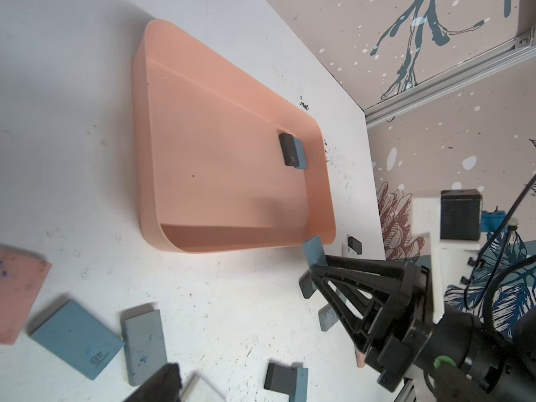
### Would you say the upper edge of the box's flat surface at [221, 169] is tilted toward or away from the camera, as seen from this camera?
away

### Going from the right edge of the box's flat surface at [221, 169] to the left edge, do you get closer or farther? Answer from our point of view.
closer

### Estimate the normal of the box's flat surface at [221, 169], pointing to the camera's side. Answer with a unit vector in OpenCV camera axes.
x=0.73, y=-0.23, z=-0.64

